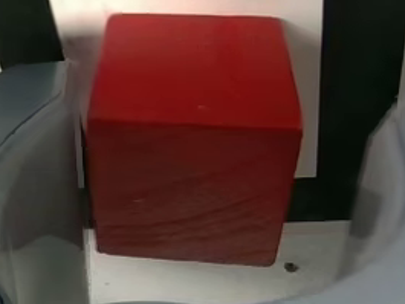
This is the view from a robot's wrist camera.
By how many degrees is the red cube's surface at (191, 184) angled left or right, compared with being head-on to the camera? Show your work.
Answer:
Normal (right, down, forward): (-0.01, 0.62, -0.78)
Result: left by 2 degrees
